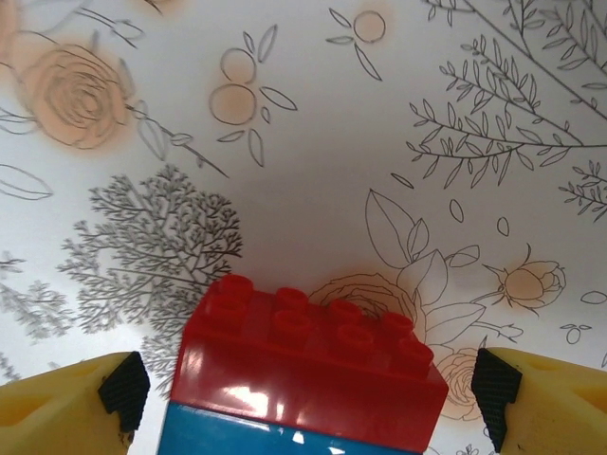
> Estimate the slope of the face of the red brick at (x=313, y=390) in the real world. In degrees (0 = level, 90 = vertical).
7 degrees
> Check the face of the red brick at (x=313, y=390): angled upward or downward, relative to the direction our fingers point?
Up
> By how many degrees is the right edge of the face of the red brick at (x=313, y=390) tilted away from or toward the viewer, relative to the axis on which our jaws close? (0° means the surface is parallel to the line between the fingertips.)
4 degrees away
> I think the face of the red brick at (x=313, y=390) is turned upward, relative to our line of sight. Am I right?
No
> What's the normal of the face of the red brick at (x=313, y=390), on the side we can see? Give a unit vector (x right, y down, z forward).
[0.06, 0.09, -0.99]
